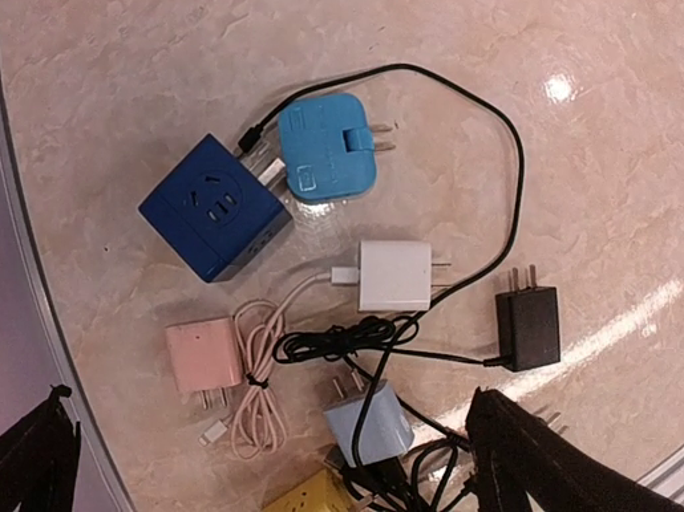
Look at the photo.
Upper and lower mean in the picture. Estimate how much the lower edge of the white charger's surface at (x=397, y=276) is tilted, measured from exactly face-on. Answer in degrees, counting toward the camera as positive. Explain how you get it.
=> Normal (right, down, forward): [0.03, -0.05, -1.00]
Result: 0
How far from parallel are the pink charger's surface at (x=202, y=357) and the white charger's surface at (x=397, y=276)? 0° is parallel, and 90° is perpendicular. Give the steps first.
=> Normal (right, down, forward): [0.07, -0.03, -1.00]
Other normal: [0.03, -0.05, -1.00]
Result: 3°
